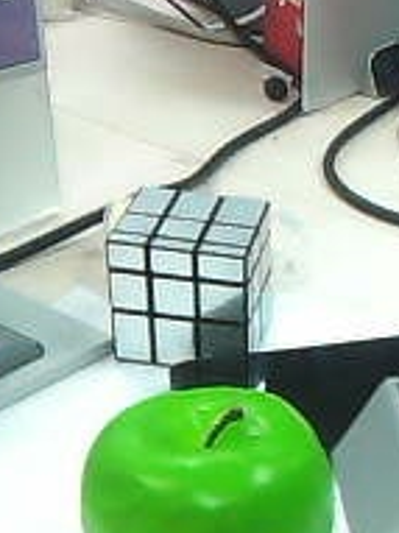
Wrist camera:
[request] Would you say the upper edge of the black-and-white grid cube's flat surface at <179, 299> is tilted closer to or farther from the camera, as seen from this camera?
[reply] closer to the camera
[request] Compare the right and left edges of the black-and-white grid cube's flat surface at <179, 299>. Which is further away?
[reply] the left edge
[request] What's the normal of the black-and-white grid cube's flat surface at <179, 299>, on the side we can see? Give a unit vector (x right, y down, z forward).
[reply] [-0.21, 0.45, -0.87]
